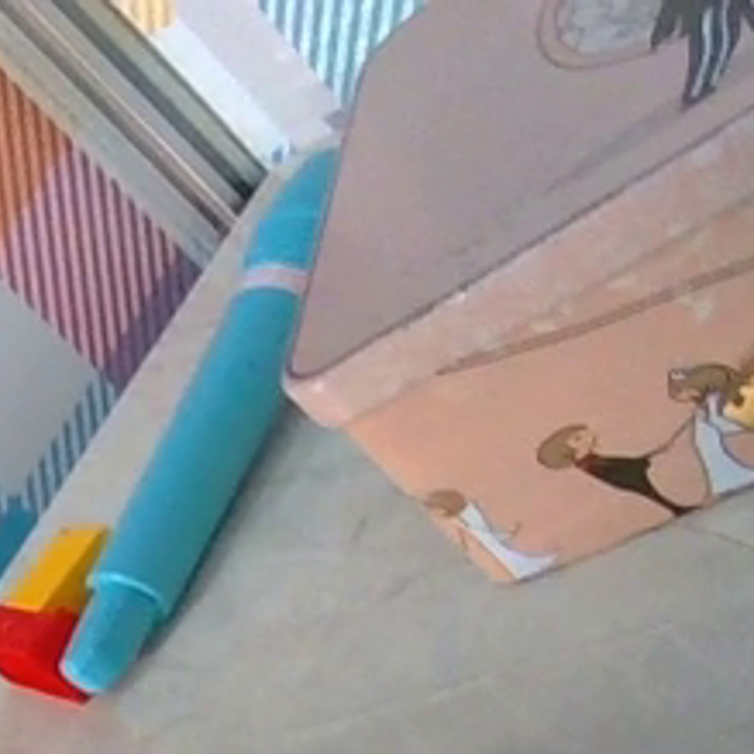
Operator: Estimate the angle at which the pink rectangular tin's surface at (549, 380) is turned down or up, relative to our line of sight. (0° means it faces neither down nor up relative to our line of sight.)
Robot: down by 38°
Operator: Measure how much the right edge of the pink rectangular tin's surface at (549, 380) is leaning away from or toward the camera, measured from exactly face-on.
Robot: 0°
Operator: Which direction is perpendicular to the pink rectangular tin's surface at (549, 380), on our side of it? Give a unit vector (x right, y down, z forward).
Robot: (-0.06, 0.60, -0.79)
